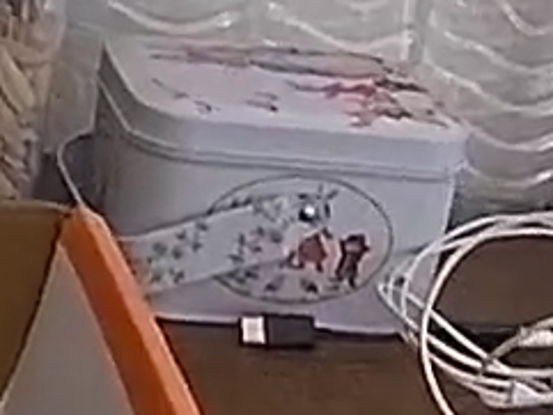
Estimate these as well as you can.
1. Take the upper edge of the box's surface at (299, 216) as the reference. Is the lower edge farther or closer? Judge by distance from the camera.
farther
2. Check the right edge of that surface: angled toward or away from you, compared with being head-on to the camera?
away
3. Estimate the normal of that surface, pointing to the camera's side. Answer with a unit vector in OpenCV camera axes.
(0.32, 0.29, -0.90)
